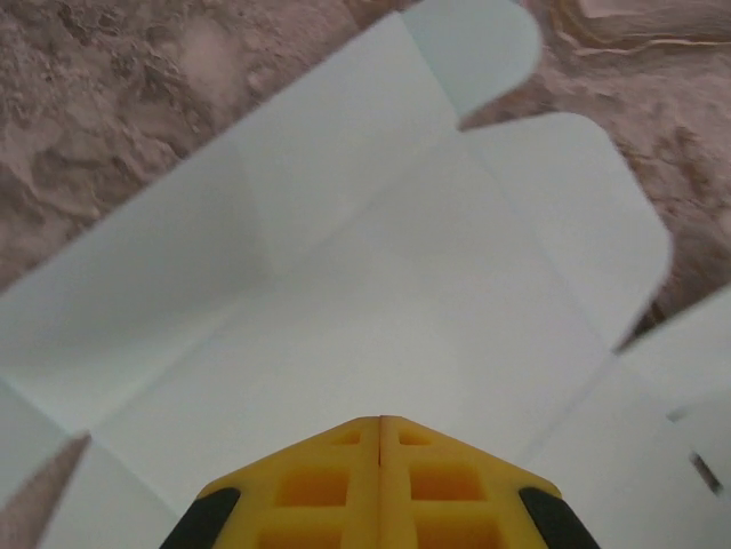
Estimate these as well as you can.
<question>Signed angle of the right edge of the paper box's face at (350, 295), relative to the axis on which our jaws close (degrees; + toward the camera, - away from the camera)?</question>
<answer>-17</answer>
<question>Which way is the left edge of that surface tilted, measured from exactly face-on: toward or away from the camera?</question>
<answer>Toward.</answer>
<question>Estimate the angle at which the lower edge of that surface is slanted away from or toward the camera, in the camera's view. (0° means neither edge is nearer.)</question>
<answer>Away by 4 degrees.</answer>
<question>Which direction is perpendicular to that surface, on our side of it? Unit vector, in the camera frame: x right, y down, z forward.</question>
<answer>[0.26, 0.01, -0.96]</answer>
